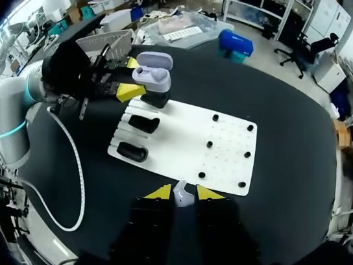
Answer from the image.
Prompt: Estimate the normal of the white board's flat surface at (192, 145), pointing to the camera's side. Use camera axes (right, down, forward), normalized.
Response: (-0.06, -0.38, -0.92)

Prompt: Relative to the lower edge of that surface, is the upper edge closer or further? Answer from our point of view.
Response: further

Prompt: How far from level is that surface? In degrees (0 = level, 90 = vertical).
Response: 0 deg

